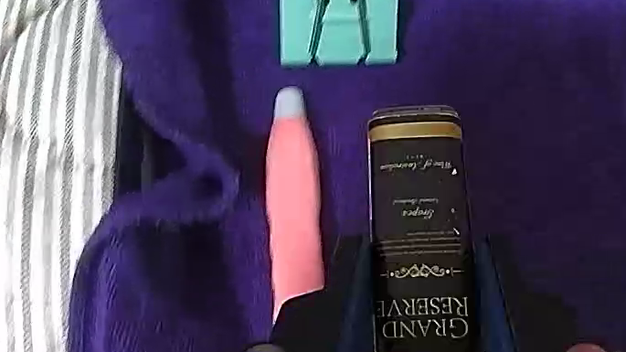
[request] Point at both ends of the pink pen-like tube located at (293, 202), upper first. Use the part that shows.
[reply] (291, 87) and (299, 317)
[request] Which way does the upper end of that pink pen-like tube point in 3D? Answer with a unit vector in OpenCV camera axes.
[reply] (-0.03, -0.92, 0.38)
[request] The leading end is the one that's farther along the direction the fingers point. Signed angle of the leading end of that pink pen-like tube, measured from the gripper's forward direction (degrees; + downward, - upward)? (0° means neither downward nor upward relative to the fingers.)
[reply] -46
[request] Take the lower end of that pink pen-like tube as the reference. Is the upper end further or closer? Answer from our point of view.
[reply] further
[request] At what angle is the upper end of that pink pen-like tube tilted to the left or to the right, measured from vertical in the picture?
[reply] 2° left
